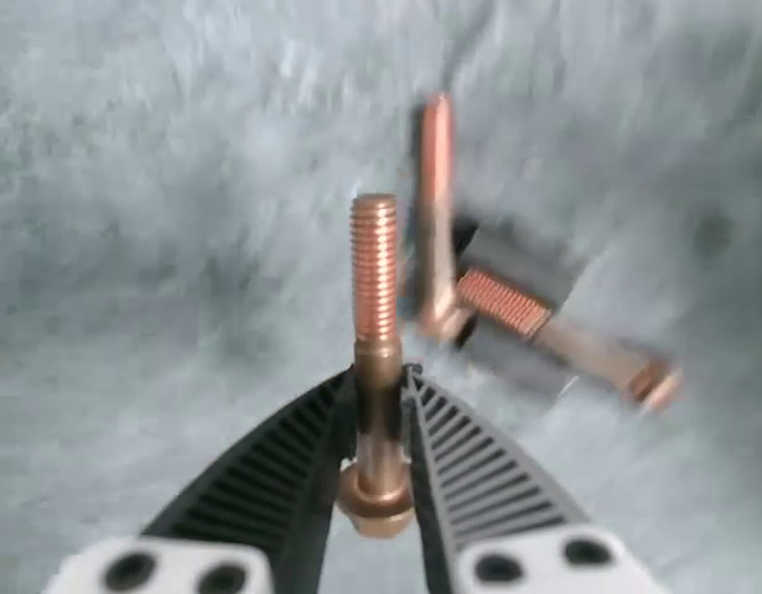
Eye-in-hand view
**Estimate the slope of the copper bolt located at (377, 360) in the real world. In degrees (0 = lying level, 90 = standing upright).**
7°

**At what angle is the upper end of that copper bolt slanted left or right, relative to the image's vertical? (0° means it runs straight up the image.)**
left by 1°

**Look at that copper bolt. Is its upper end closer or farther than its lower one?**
closer

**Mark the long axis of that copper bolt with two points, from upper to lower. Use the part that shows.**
(373, 194) and (381, 537)

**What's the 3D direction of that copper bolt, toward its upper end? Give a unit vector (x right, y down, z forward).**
x=-0.02, y=-0.95, z=-0.31

